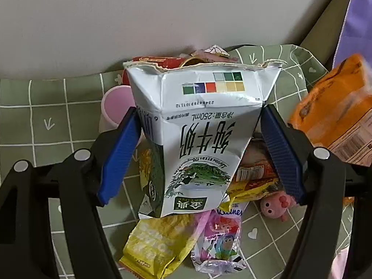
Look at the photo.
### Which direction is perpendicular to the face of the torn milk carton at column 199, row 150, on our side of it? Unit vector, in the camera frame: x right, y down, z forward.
x=0.17, y=0.71, z=-0.68

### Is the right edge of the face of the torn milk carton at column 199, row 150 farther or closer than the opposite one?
farther

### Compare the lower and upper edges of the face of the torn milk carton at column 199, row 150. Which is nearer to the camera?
upper

